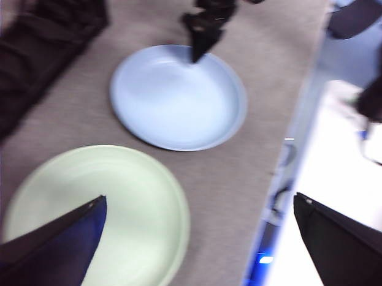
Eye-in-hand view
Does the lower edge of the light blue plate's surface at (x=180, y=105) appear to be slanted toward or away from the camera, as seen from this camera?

Toward.

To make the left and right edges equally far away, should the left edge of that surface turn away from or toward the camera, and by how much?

Turn it 6 degrees away from the camera.

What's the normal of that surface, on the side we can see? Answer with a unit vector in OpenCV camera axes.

[0.12, -0.46, -0.88]

